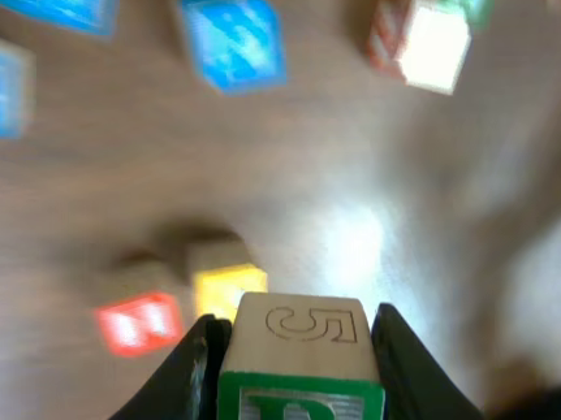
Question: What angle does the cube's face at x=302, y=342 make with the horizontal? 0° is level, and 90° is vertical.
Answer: 88 deg

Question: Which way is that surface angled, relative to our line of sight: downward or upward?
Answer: Up

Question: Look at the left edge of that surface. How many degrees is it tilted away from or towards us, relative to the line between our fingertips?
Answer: Towards by 3 deg

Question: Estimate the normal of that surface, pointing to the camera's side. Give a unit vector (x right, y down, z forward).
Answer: (0.07, -0.93, -0.37)

